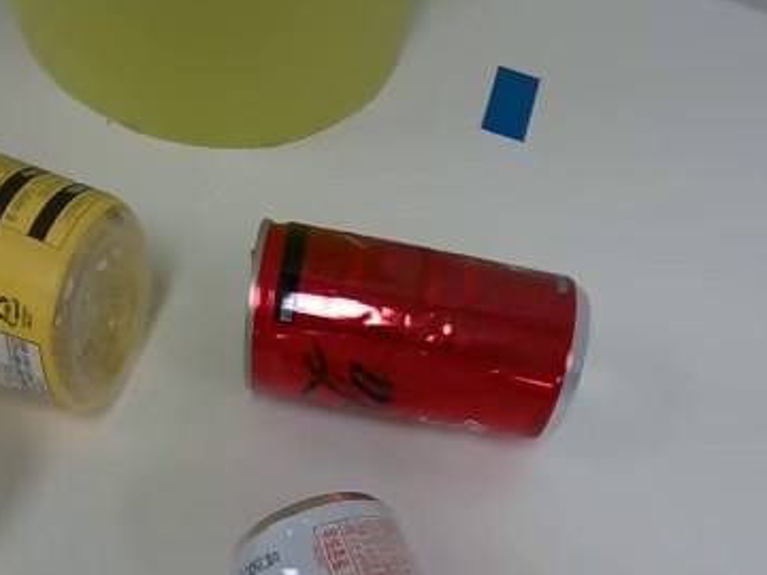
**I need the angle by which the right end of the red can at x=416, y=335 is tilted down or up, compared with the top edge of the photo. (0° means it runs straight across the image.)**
11 degrees down

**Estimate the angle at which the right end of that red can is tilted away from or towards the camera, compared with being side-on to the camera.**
4 degrees away

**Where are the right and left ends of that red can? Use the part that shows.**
x=582, y=367 and x=249, y=304

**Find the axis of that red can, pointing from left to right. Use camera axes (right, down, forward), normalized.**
x=0.98, y=0.17, z=0.02

